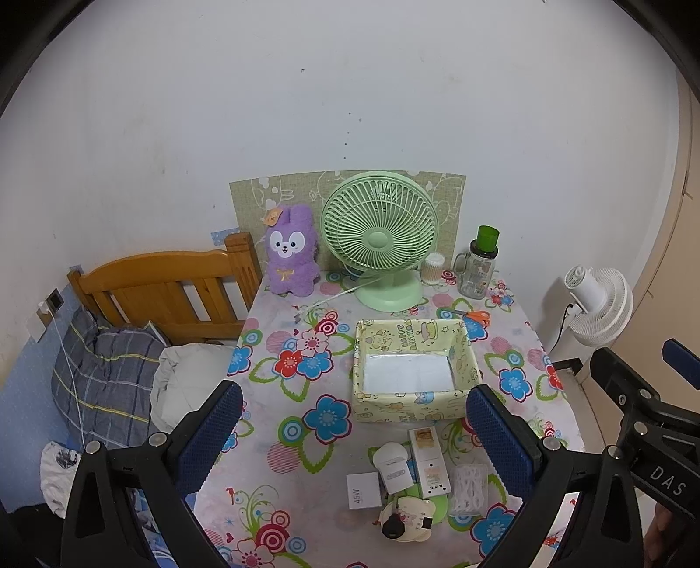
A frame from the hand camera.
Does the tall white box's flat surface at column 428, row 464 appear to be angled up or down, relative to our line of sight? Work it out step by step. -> Normal (right, down, forward): [-0.03, -0.85, -0.53]
Result: Up
